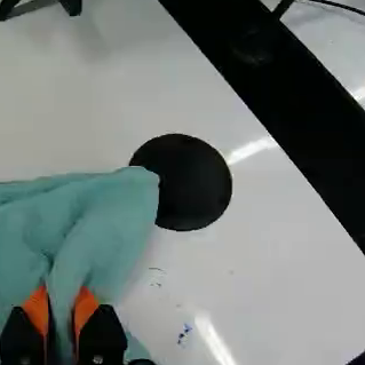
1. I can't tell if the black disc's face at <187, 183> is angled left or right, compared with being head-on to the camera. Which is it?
Right.
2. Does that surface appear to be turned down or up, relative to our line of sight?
Up.
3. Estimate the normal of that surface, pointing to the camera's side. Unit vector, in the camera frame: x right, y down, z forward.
x=0.35, y=-0.43, z=-0.83
